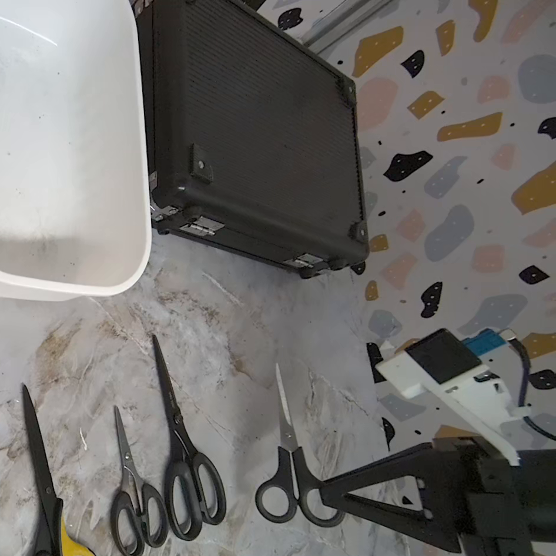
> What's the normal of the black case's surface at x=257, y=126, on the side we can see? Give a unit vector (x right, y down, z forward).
[0.85, -0.20, -0.48]
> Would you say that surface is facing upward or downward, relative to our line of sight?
Up.
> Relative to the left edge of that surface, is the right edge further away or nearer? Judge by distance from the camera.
Further away.
